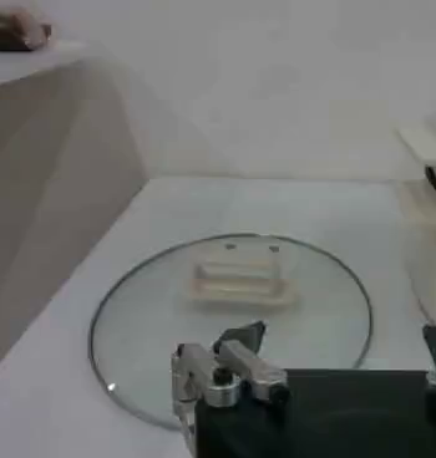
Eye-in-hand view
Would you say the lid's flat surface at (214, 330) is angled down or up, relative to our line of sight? Up
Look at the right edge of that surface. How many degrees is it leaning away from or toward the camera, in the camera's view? Toward the camera by 8 degrees
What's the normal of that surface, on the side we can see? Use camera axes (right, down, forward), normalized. (-0.07, -0.84, -0.54)
